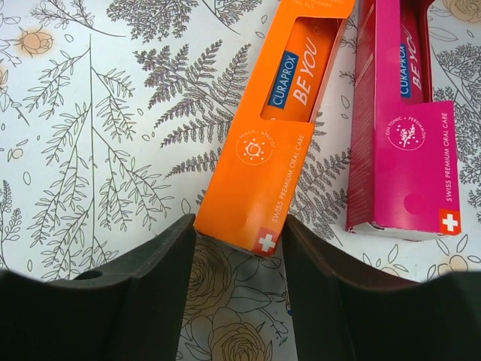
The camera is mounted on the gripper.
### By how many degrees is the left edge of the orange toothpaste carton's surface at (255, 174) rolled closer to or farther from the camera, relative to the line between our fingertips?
Farther from the camera by 9°.

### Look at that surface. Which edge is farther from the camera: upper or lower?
The upper edge.

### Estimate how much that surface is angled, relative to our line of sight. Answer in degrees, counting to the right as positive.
-7

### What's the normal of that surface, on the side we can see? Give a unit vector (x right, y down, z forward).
(-0.17, -0.28, -0.94)

